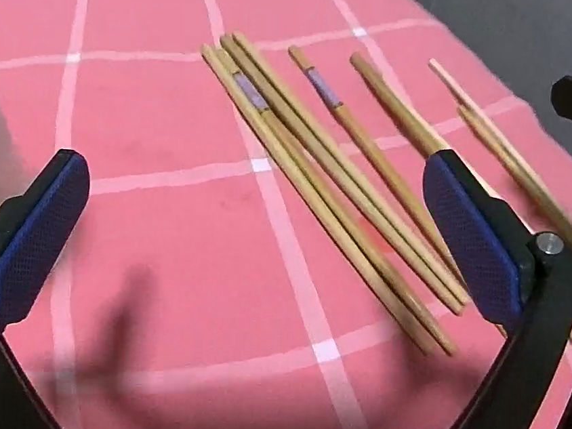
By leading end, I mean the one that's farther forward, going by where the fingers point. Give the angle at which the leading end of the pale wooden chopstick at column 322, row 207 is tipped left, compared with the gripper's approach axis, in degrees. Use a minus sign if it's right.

31

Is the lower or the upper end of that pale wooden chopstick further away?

upper

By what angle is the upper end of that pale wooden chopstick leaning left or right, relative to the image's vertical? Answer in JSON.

{"direction": "left", "degrees": 39}

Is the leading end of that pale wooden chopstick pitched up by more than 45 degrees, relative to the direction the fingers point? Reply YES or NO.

NO

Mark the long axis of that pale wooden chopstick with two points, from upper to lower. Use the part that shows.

column 201, row 48 and column 447, row 357

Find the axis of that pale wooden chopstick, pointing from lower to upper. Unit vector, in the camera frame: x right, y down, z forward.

(-0.53, -0.76, 0.37)

